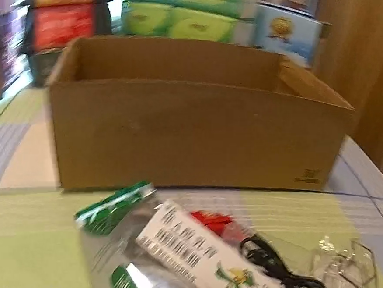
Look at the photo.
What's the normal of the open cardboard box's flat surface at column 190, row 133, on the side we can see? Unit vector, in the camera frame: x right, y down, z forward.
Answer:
[0.19, 0.52, -0.83]
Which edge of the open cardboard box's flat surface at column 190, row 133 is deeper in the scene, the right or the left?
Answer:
Right
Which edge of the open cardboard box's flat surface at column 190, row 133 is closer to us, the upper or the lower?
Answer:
Upper
